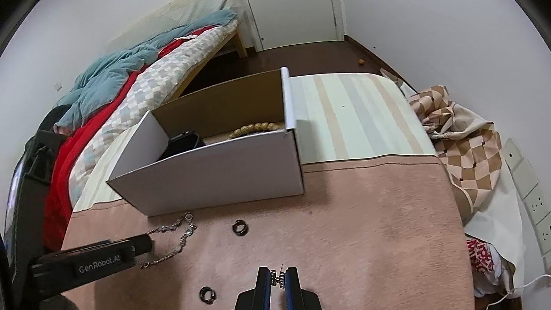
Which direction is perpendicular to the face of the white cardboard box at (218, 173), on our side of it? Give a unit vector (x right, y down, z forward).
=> x=0.01, y=0.69, z=-0.72
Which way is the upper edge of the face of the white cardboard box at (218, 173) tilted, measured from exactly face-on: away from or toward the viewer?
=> Toward.
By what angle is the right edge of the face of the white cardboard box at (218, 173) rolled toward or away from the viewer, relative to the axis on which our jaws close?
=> Away by 1 degree.
